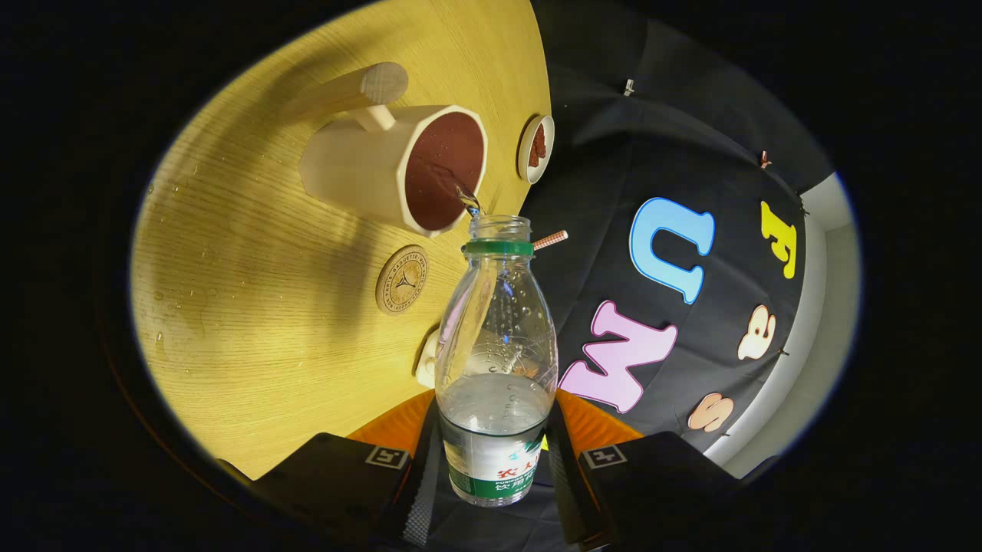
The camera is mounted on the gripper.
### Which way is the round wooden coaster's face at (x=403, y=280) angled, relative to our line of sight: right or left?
Right

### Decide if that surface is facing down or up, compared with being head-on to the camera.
Down

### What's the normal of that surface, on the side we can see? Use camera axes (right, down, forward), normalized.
x=0.92, y=0.20, z=-0.33

